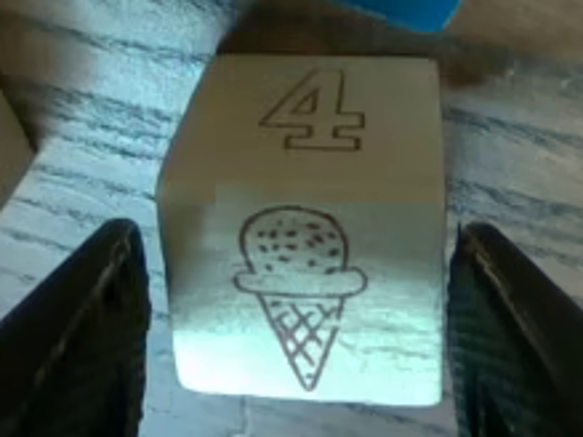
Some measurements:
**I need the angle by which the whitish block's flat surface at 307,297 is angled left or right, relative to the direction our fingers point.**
Left by 7°.

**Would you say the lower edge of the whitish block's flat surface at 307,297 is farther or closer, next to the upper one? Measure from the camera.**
Farther.

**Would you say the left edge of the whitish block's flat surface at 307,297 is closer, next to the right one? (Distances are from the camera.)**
No.

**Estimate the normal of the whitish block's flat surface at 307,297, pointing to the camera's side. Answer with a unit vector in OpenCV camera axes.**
[-0.13, 0.56, -0.82]

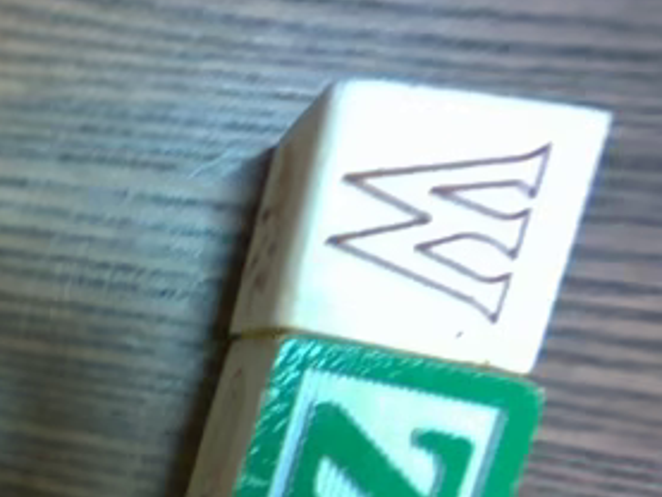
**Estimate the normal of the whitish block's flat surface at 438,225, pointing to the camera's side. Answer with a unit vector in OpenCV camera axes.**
[0.29, -0.12, -0.95]

